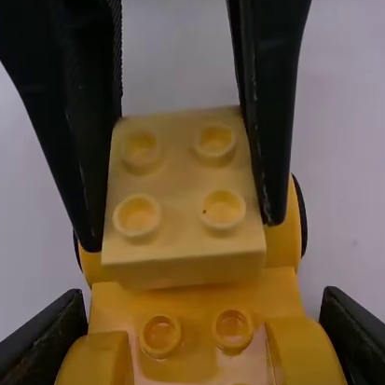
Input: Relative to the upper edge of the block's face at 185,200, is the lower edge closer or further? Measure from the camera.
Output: closer
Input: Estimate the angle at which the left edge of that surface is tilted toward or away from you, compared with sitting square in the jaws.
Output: away by 3 degrees
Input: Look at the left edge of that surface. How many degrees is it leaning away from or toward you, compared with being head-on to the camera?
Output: away by 6 degrees
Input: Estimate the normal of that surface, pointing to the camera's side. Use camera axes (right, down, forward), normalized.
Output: (-0.08, -0.44, -0.89)
